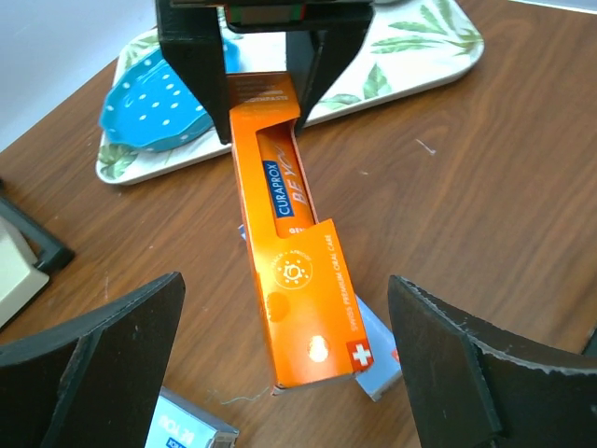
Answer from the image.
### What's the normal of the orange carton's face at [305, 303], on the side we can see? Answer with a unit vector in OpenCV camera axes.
(0.03, -0.46, -0.89)

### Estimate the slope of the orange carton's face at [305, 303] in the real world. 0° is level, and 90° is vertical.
18°.

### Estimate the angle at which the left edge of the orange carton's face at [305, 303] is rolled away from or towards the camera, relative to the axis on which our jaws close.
2° towards.

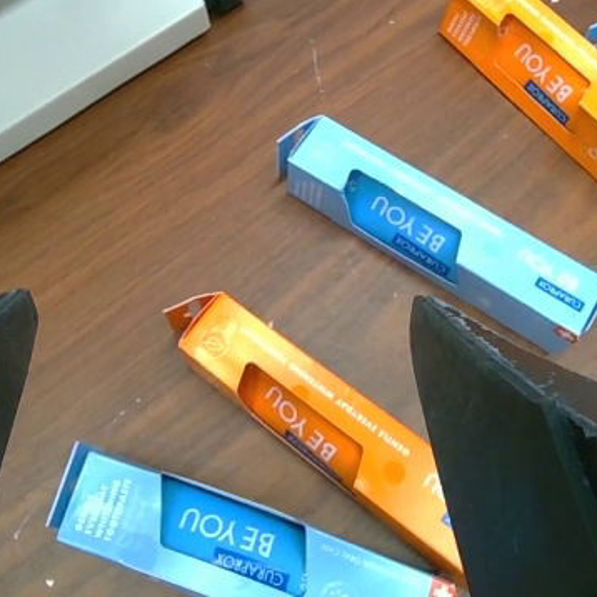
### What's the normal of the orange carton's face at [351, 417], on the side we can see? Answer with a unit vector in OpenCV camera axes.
(0.01, -0.26, -0.97)

